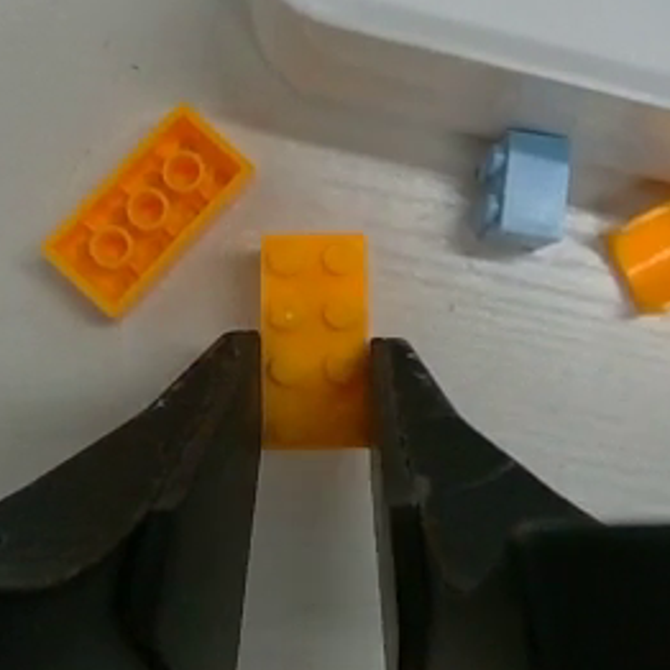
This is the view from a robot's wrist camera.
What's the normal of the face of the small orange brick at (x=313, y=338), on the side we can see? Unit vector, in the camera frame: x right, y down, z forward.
x=0.04, y=-0.11, z=-0.99

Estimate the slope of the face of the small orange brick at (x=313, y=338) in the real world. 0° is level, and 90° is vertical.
5°

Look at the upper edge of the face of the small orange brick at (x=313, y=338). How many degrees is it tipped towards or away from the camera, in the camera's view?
6° away from the camera

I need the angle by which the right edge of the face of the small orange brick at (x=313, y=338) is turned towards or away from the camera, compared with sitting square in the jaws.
4° away from the camera

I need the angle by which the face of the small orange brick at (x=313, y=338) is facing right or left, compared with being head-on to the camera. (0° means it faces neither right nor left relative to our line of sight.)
1° right

